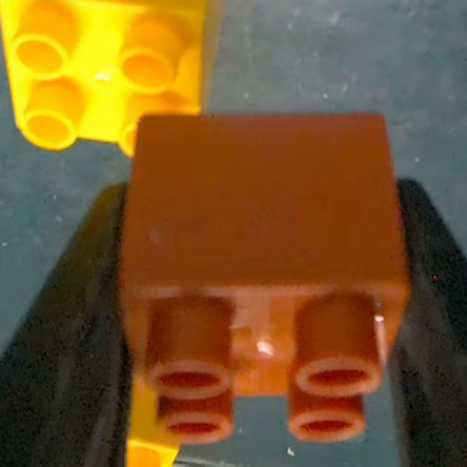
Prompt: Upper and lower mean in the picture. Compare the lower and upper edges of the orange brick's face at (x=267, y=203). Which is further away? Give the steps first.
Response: Normal (right, down, forward): (0.06, -0.36, -0.93)
Result: The upper edge.

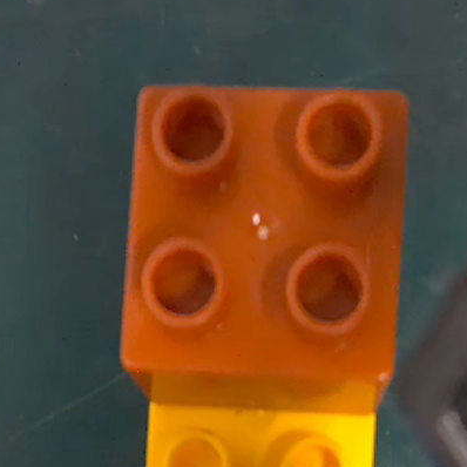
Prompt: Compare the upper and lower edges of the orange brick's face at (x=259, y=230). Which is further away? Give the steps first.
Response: Normal (right, down, forward): (-0.05, -0.32, -0.94)
Result: The upper edge.

